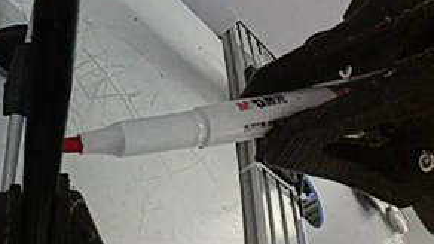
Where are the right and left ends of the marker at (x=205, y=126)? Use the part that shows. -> (x=344, y=90) and (x=64, y=152)
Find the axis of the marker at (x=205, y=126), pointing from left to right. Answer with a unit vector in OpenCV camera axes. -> x=0.84, y=-0.17, z=0.51
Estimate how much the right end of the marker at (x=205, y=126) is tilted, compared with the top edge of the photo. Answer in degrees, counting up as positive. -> 13
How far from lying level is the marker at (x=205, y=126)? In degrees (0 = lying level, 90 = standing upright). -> 33 degrees
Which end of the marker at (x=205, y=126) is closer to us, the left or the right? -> left
